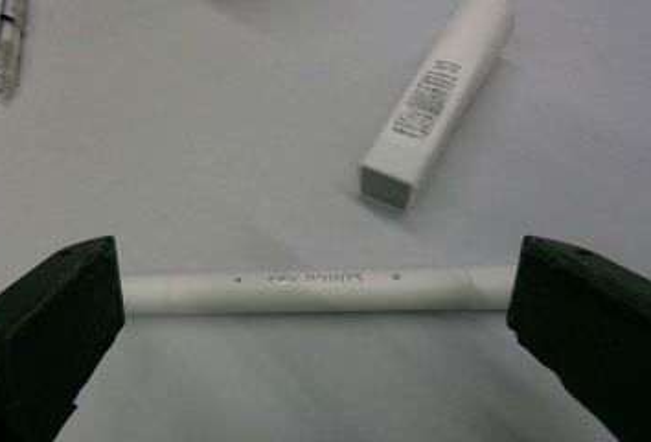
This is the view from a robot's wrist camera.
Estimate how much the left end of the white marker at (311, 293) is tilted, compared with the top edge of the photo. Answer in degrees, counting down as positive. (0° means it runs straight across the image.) 2
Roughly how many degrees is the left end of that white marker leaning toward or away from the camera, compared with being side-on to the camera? 7° away.
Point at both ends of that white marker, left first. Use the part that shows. (121, 298) and (516, 286)
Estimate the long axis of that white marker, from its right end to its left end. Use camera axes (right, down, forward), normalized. x=-1.00, y=0.06, z=0.05
